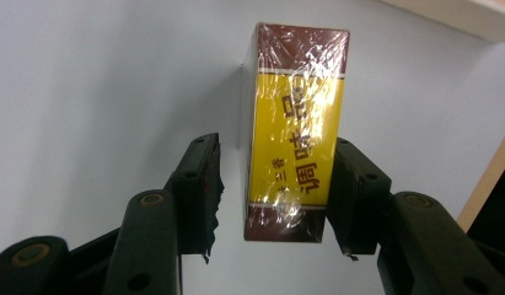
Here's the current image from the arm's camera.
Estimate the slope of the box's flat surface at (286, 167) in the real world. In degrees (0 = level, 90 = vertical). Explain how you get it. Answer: Normal (right, down, forward): (0.09, 0.14, -0.99)
Up: (0.04, 0.21, -0.98)
Result: 5°
